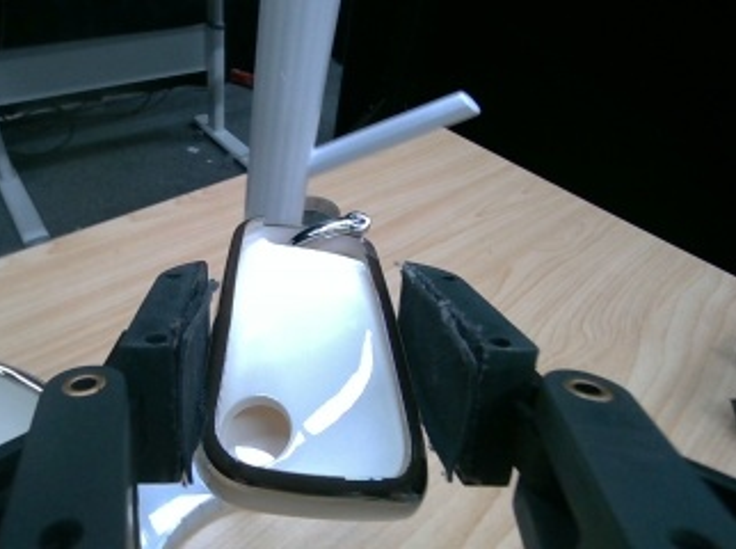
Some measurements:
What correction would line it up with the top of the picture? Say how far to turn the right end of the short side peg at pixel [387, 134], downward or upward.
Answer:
Turn it down by 21°
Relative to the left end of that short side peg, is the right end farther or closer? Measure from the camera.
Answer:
Closer
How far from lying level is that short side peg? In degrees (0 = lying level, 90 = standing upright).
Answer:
33°
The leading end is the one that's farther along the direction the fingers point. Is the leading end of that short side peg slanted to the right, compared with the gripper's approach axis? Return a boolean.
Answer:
False
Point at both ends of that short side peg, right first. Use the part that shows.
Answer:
[477, 100] and [306, 164]
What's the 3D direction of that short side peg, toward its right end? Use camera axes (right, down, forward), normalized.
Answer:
[0.94, -0.24, -0.25]
